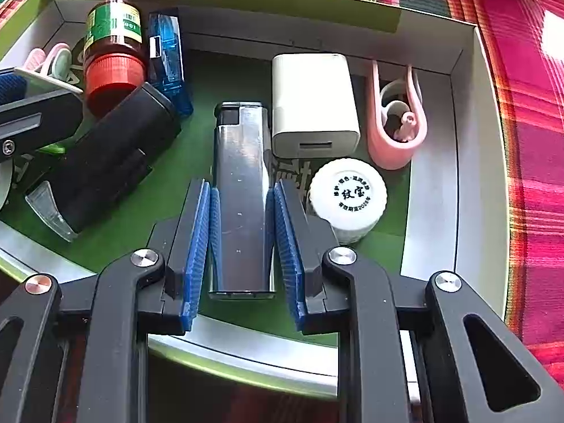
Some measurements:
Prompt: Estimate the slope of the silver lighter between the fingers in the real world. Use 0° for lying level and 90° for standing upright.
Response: 1°

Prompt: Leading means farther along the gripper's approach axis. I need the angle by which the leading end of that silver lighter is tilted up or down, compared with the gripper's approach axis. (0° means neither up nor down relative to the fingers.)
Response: 37° up

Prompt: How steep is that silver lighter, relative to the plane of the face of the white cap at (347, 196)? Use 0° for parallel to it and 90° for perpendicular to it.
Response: 2°

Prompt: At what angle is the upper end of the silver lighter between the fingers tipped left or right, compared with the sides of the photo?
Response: 2° left

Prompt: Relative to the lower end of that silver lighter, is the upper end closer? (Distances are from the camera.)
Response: no

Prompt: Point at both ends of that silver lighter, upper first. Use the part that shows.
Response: (239, 101) and (244, 298)

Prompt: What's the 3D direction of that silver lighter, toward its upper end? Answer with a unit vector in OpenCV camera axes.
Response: x=-0.08, y=-0.94, z=0.34

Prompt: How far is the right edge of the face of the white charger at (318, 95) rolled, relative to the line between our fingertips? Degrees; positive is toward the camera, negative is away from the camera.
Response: 5

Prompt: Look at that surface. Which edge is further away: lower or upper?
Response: the upper edge

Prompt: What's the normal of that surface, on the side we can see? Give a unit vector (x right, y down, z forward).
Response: x=0.02, y=-0.33, z=-0.95

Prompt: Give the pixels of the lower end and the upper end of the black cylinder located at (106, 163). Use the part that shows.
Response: (47, 226) and (168, 101)

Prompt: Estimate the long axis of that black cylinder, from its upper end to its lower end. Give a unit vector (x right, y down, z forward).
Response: x=-0.56, y=0.78, z=-0.29

